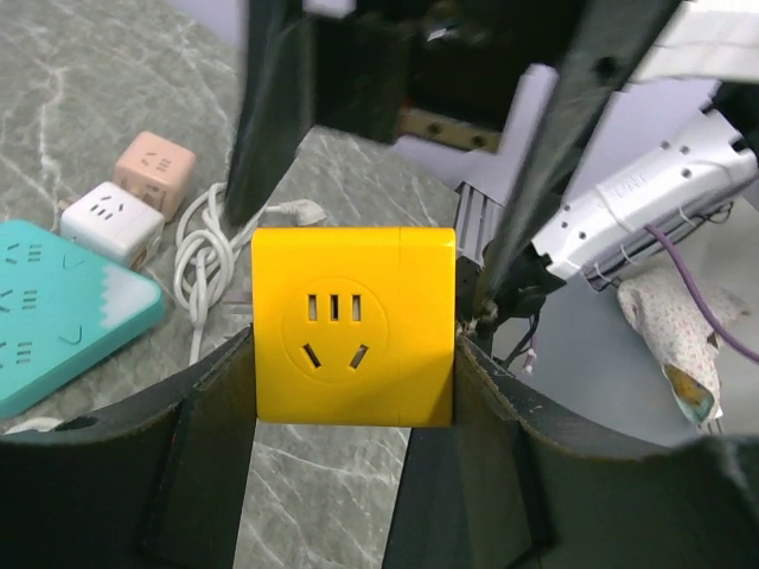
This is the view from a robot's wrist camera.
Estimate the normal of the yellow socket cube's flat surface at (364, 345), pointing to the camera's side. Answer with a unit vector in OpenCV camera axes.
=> (-0.05, 0.11, -0.99)
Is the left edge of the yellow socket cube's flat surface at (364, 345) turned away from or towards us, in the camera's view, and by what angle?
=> 5 deg away from us
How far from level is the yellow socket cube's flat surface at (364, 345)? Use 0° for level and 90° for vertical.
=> 53 deg
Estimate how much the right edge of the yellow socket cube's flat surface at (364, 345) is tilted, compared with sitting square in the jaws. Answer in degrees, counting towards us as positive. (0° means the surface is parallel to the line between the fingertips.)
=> 3
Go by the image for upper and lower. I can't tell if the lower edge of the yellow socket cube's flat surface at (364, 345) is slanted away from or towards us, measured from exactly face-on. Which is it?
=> away from us
